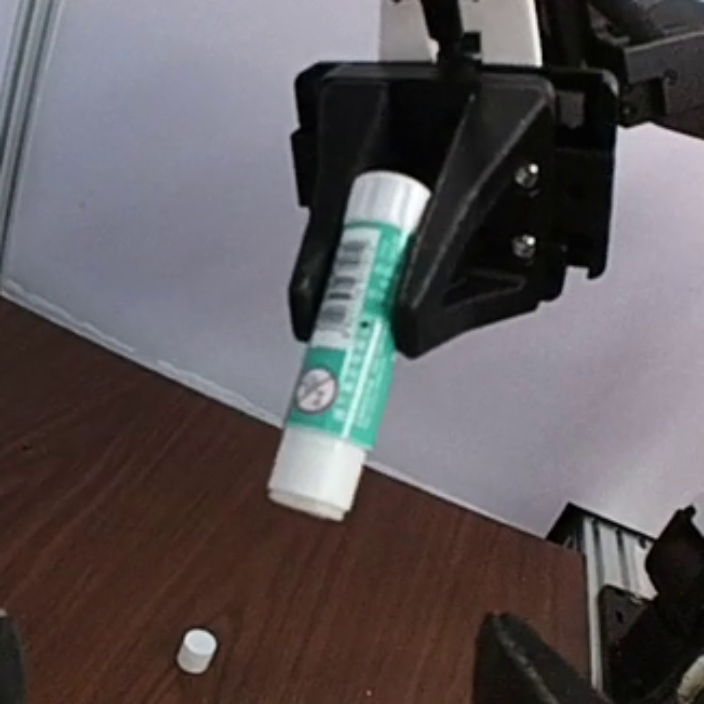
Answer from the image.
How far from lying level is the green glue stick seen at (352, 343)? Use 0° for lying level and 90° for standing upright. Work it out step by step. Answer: Ends: lower (310, 514); upper (390, 172)
Axis, upper to lower (right, down, forward): (-0.22, 0.95, -0.24)
Up: (0.33, -0.86, -0.40)
Result: 52°
